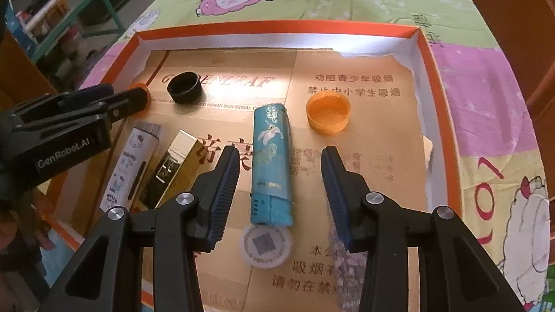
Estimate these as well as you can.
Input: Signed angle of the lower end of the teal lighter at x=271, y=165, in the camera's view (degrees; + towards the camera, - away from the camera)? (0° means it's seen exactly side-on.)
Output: 29
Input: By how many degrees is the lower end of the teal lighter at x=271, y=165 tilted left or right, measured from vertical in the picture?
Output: 1 deg right
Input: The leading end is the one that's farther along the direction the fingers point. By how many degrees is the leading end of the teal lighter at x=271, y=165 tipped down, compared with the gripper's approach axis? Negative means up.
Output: -30
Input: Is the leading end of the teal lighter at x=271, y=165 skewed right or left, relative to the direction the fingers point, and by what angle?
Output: 2 deg left
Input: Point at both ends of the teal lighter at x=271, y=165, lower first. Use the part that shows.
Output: x=272, y=227 and x=271, y=103
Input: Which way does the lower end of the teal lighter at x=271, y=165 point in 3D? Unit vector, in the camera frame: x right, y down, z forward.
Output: (0.02, 0.87, -0.49)
